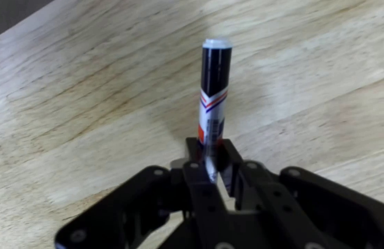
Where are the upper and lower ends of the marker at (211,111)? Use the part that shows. (216,39) and (207,181)
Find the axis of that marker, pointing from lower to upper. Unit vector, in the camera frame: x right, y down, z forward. (0.02, -0.89, -0.46)
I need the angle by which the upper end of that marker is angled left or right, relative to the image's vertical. 3 degrees right.
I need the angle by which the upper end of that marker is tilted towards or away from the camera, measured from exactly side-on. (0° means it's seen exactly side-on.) 26 degrees towards.
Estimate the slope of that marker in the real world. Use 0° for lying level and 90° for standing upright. 6 degrees.
